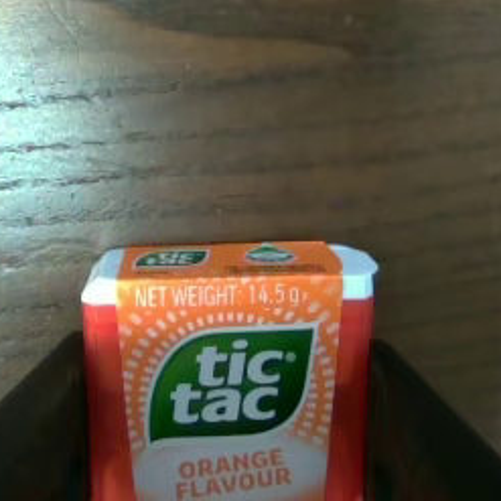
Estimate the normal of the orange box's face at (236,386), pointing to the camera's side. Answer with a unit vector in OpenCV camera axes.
[0.13, 0.23, -0.96]
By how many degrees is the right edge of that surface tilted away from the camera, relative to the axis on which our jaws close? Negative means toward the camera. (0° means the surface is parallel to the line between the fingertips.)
8
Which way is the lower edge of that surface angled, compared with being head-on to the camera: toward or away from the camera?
Away
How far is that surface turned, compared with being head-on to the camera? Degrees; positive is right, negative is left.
7
